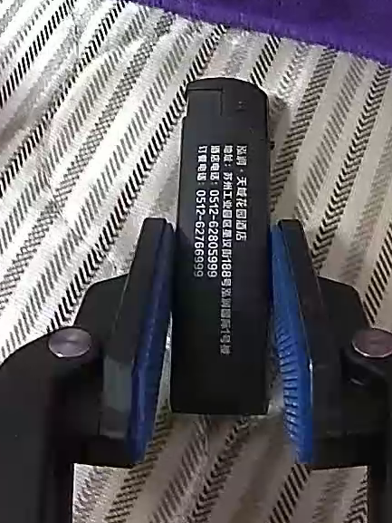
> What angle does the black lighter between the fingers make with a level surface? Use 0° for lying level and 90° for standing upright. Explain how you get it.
Ends: lower (216, 414); upper (230, 79)
Axis, upper to lower (right, down, forward): (-0.06, 0.98, -0.18)
Up: (-0.06, -0.23, -0.97)
Result: 3 degrees
